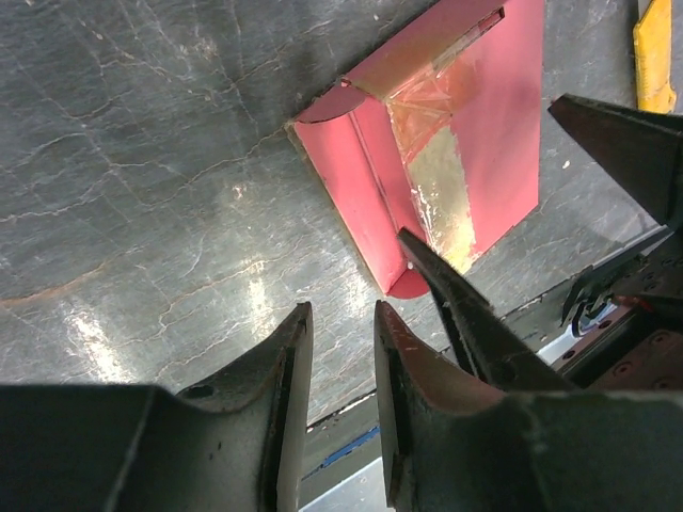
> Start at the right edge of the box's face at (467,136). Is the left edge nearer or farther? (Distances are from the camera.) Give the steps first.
Normal (right, down, forward): (0.56, 0.52, -0.65)
Result: Nearer
